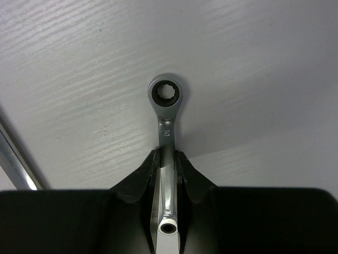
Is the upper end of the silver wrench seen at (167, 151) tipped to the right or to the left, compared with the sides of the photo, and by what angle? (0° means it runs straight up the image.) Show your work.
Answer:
Ends: upper (165, 73); lower (169, 234)
Result: To the left by 2 degrees
